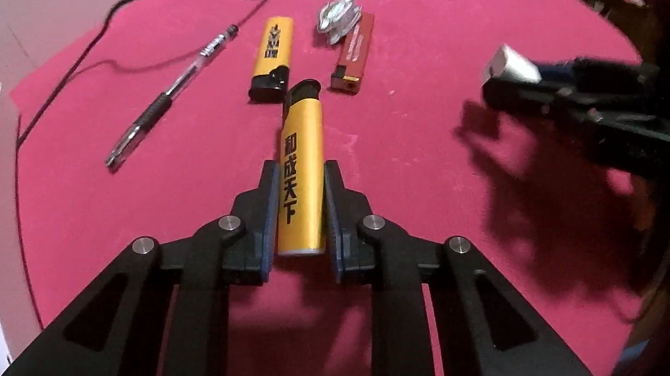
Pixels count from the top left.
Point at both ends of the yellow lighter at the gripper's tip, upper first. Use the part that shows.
[303, 79] and [299, 256]
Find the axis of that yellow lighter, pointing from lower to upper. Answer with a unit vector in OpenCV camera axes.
(-0.04, -0.93, 0.37)
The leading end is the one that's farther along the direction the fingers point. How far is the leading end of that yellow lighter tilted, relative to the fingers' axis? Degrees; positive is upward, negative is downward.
36
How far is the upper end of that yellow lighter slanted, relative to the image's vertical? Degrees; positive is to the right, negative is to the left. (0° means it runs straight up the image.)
1
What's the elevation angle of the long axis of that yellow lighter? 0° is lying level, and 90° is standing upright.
0°
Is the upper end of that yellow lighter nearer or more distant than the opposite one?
more distant
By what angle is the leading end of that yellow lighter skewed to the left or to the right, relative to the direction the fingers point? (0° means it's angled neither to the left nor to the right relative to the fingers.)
2° right
